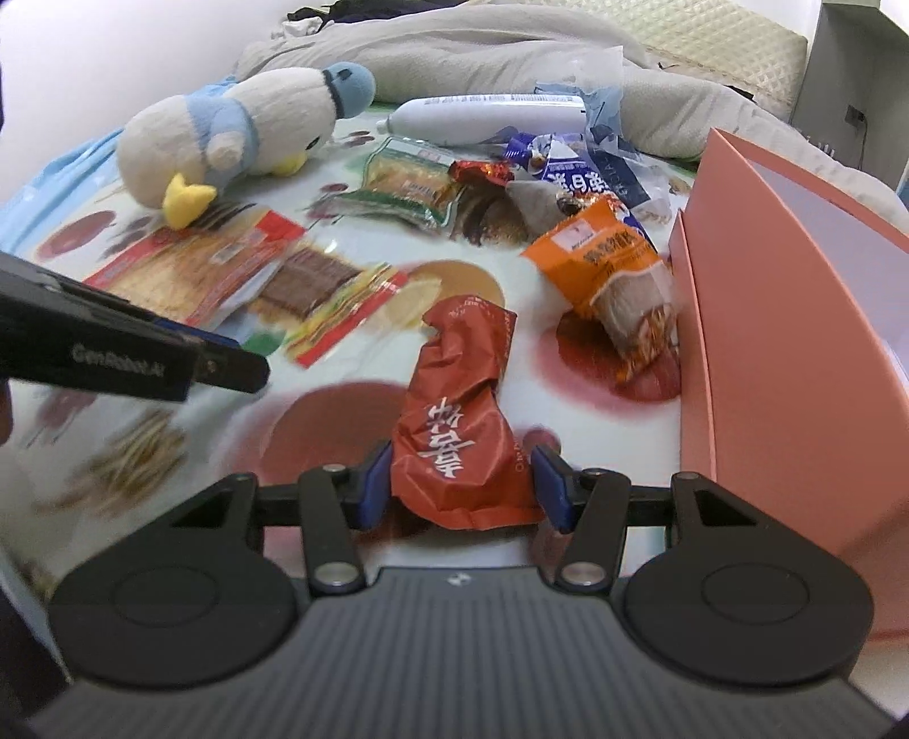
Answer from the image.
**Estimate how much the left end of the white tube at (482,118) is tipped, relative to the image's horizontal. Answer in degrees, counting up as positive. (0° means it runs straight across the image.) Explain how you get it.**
Ends: left (379,130); right (586,115)
Result: -4

